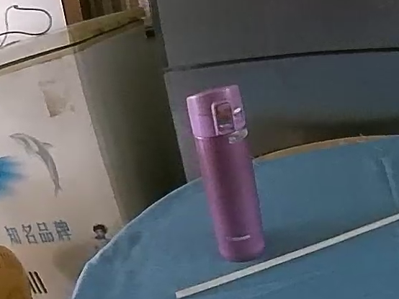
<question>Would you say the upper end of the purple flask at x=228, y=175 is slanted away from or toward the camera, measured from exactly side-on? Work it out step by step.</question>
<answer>Ends: upper x=215, y=87; lower x=241, y=262
Axis, lower to upper (right, down, forward): [-0.16, -0.91, -0.38]
Result: toward</answer>
